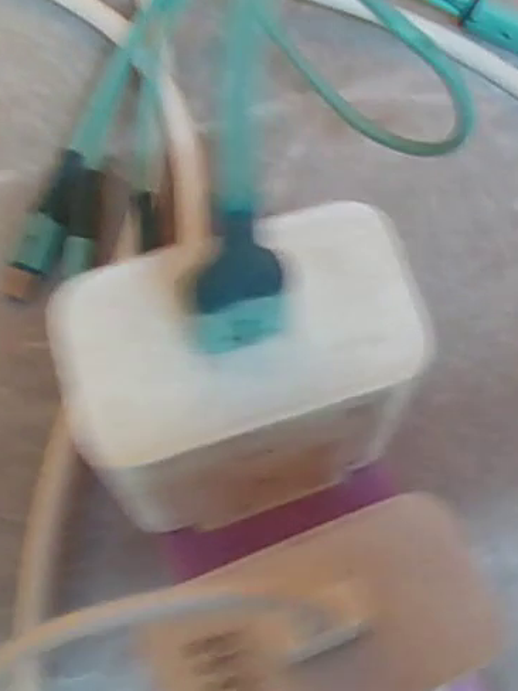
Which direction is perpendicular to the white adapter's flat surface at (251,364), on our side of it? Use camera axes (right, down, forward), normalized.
x=0.04, y=-0.30, z=-0.95
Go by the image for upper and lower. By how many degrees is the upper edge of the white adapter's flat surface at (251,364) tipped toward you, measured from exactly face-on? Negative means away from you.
-16
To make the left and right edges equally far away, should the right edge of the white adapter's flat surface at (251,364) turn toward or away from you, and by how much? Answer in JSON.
{"turn": "toward", "degrees": 2}
